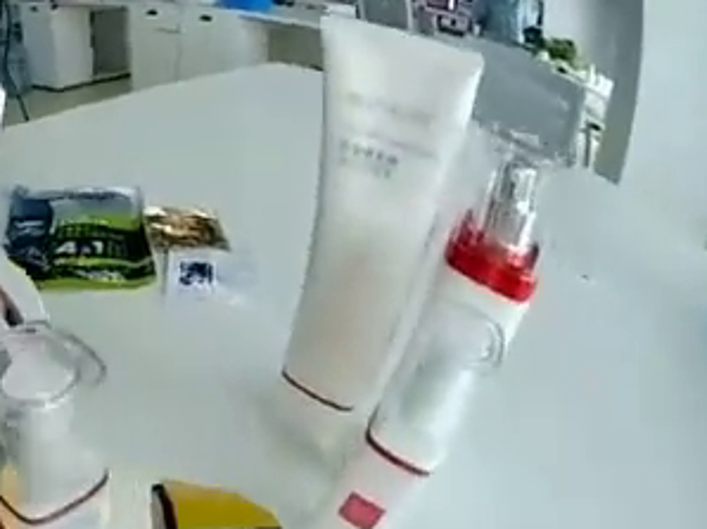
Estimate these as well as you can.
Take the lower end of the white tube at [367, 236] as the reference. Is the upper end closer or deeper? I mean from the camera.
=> closer
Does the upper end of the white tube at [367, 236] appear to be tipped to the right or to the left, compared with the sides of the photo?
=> right
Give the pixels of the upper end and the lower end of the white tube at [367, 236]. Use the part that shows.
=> [398, 26] and [298, 438]
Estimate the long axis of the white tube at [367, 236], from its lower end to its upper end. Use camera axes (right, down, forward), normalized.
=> (0.26, -0.87, -0.43)
